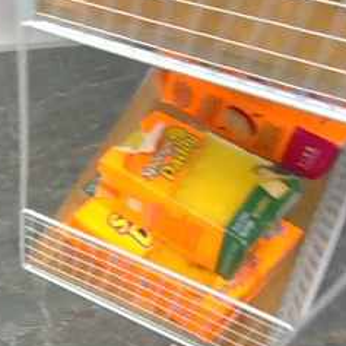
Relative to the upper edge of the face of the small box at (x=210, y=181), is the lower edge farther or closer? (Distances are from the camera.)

closer

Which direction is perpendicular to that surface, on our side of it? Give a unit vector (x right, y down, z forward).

x=0.15, y=-0.66, z=-0.74

